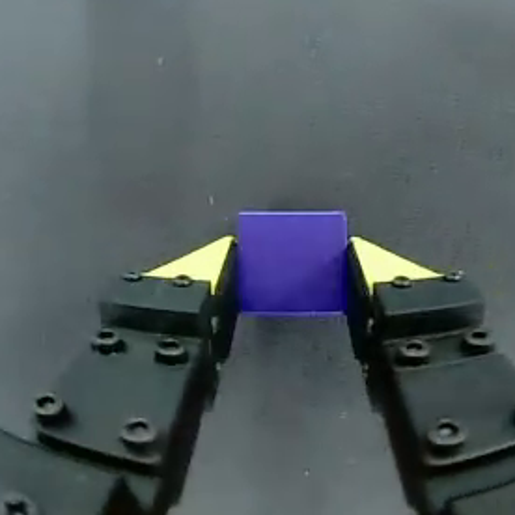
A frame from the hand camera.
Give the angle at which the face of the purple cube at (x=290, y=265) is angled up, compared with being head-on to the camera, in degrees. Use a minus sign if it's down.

-5

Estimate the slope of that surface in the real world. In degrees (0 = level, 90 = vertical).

4°

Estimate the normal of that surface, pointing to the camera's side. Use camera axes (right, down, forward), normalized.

x=-0.11, y=0.06, z=-0.99

